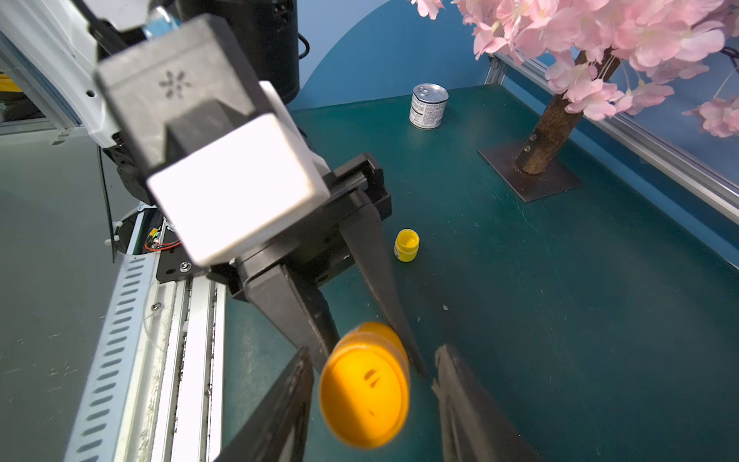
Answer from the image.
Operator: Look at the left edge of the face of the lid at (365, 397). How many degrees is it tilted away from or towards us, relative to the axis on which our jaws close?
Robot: Away by 1 degree.
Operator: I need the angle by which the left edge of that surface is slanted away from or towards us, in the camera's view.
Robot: Away by 2 degrees.
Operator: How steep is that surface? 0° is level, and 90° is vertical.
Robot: 30 degrees.
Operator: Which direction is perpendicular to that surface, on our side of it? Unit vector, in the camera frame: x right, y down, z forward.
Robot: (-0.02, -0.13, -0.99)
